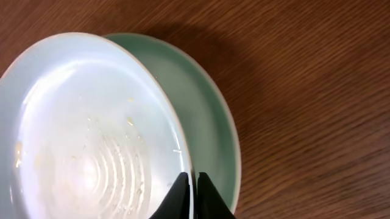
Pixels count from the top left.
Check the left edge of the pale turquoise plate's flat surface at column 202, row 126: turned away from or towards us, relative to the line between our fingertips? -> away
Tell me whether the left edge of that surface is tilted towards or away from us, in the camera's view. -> away
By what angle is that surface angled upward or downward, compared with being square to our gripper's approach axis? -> up by 27 degrees
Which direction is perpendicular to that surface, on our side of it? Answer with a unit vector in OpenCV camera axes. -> [-0.23, -0.03, -0.97]
